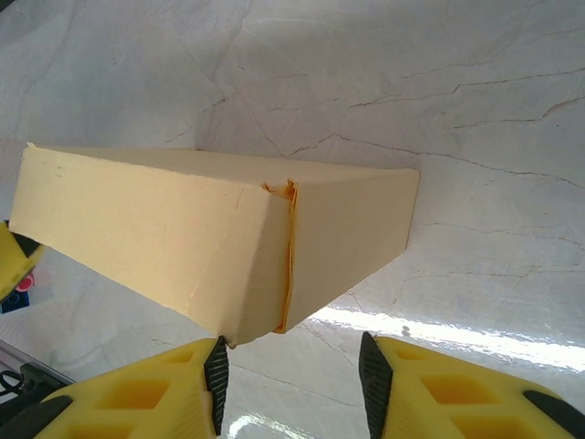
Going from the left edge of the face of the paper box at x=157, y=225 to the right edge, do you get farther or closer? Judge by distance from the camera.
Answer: Closer
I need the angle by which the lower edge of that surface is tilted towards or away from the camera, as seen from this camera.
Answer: 1° towards
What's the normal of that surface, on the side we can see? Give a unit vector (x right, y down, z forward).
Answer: x=-0.57, y=-0.02, z=-0.82
